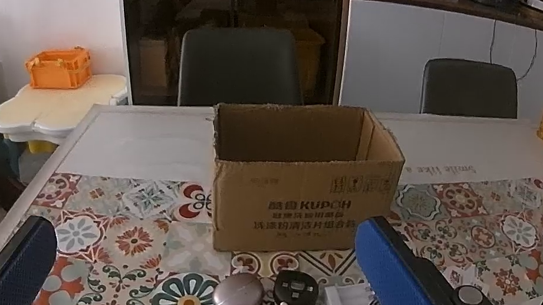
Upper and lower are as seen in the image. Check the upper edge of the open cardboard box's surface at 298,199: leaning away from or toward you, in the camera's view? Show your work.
Normal (right, down, forward): [0.09, 0.56, -0.82]
Result: Toward.
